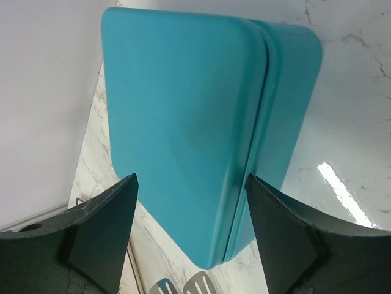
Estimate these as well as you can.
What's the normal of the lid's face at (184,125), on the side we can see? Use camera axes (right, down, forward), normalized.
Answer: x=-0.75, y=0.25, z=-0.62
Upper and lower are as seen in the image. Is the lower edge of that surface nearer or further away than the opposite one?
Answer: Further away.
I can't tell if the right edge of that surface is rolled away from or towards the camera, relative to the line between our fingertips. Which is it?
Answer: Towards the camera.
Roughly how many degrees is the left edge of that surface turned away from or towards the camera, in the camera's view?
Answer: 52 deg away from the camera.
